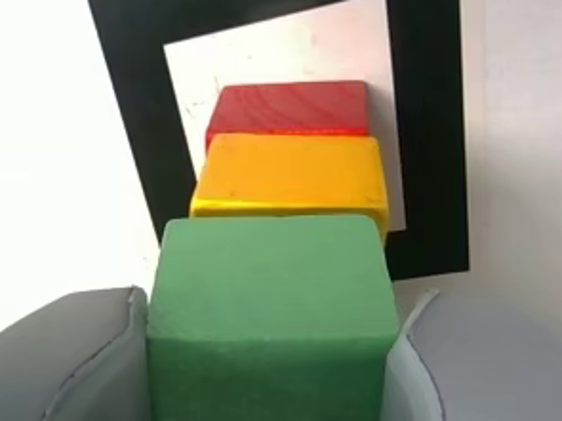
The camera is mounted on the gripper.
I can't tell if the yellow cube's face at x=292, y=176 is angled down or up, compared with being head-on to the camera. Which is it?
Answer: Up.
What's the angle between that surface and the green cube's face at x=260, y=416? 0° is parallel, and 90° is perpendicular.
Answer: 79 degrees.
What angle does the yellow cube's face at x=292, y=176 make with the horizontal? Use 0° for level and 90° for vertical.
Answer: 88 degrees.
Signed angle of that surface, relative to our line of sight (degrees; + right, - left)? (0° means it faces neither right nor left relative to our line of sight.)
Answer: 3
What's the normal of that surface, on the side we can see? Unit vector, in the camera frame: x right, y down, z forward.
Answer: (0.02, -0.89, -0.45)
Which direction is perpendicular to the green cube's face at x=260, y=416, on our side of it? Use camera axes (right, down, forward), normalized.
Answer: (0.01, 0.28, -0.96)
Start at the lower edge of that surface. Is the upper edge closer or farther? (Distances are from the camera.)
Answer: Closer.
